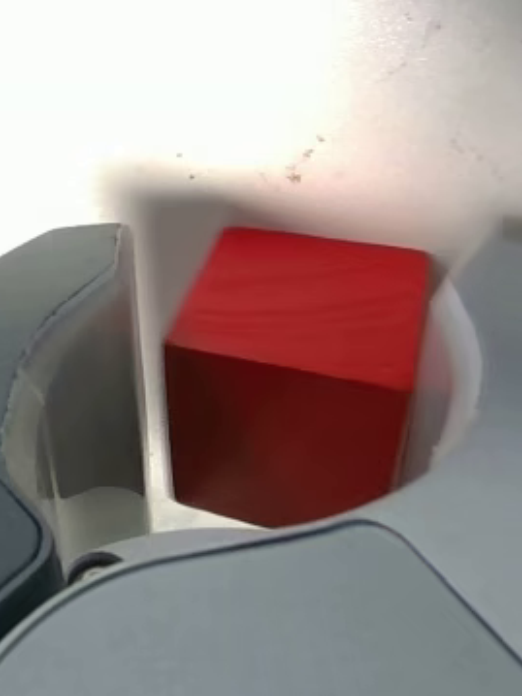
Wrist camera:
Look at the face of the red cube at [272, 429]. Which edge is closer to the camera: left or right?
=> right
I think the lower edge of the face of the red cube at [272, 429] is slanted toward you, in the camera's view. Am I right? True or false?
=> false
